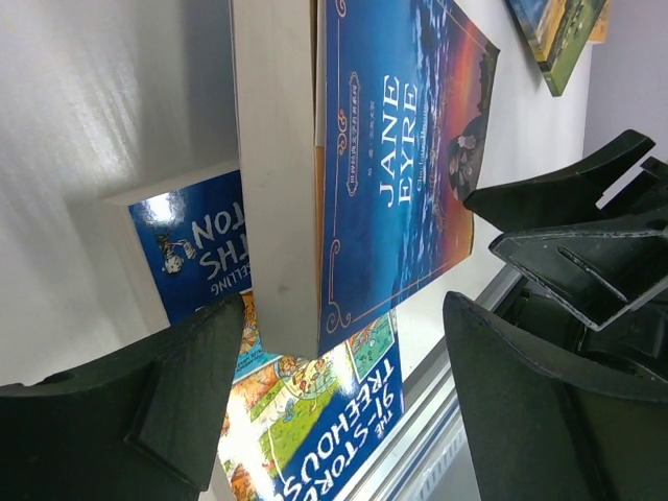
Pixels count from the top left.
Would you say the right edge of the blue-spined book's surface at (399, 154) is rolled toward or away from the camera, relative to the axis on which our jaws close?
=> away from the camera
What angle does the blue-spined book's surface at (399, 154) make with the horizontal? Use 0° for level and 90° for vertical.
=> 11 deg
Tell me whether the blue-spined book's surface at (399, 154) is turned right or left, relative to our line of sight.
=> right
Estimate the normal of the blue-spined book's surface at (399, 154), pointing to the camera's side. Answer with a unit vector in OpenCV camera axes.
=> [0.85, 0.13, -0.52]
